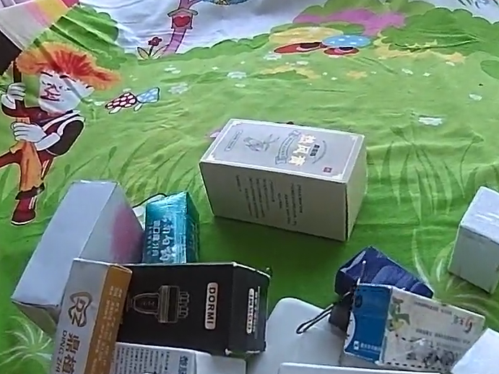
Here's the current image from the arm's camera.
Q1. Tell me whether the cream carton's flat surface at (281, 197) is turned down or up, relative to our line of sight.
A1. Down.

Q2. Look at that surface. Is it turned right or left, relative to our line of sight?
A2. Left.

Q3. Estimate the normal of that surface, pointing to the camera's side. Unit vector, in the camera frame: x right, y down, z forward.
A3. x=-0.38, y=0.63, z=-0.67

